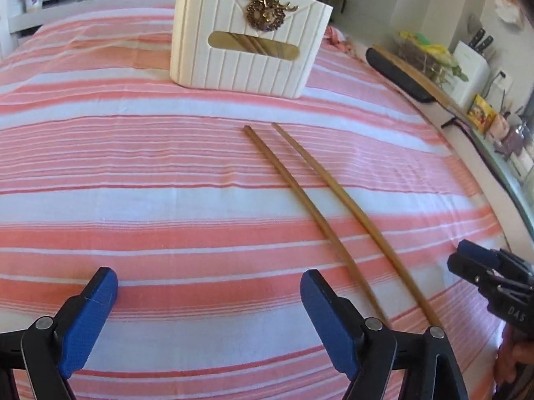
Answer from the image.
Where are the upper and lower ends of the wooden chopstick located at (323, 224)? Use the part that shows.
(244, 126) and (389, 329)
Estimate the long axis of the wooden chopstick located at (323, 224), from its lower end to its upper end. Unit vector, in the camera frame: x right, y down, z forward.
x=-0.53, y=-0.75, z=0.39
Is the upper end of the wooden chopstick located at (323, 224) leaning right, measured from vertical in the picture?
no
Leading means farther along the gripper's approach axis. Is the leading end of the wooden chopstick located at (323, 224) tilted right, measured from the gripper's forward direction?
no
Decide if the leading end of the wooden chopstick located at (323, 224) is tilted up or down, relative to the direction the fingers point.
up
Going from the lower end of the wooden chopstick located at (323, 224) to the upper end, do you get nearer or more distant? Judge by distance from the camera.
more distant
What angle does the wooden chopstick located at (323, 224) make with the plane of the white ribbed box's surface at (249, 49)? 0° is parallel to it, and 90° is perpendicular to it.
69 degrees
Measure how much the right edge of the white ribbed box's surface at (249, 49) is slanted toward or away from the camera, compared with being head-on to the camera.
away from the camera by 13 degrees
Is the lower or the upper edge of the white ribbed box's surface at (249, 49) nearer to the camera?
the upper edge
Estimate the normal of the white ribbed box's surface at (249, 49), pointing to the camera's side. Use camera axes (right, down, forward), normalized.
x=0.23, y=0.79, z=-0.57
